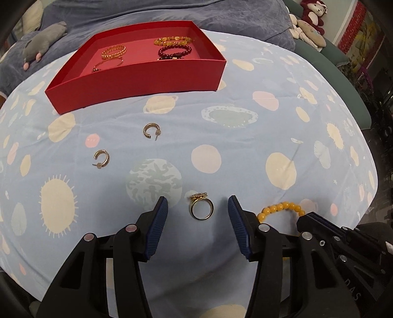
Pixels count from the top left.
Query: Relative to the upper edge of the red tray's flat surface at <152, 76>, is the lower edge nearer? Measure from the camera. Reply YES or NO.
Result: NO
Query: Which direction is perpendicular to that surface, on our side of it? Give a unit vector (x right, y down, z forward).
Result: [0.19, 0.89, -0.40]
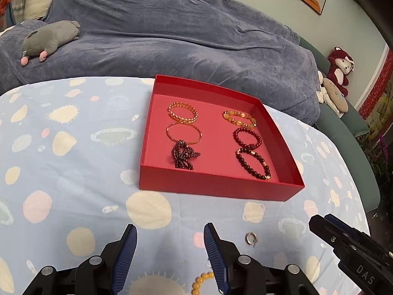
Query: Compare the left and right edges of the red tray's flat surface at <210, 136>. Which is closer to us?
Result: left
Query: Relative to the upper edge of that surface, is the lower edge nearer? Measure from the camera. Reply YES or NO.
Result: YES
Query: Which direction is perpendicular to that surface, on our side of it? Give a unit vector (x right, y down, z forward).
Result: [0.28, -0.67, -0.68]
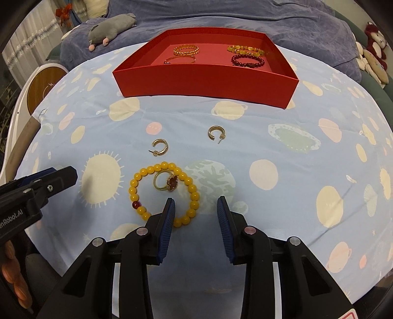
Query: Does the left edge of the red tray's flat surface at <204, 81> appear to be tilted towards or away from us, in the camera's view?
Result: away
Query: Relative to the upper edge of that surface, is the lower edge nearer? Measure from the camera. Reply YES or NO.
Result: NO
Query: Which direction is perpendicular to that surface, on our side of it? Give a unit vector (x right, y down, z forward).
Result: [-0.18, 0.87, -0.45]
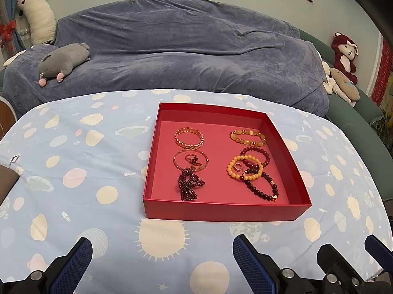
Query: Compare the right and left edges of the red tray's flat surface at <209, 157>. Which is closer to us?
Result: left
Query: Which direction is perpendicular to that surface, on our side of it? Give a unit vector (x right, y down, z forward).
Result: [0.11, -0.75, -0.66]
